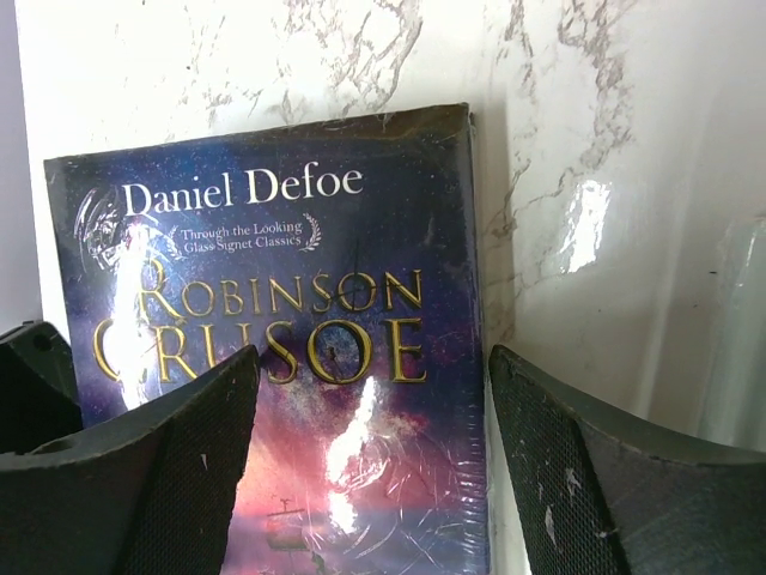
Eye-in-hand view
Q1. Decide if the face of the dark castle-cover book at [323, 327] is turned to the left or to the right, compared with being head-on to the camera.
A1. To the left.

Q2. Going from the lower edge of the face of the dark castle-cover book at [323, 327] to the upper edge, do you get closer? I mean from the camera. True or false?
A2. True.

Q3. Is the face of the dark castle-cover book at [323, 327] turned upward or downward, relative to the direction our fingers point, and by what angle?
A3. 42° upward.

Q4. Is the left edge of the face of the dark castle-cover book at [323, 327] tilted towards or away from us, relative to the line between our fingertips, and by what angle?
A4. 13° away from us.

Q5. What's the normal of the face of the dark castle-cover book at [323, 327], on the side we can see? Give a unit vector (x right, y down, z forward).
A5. [-0.22, 0.12, -0.97]

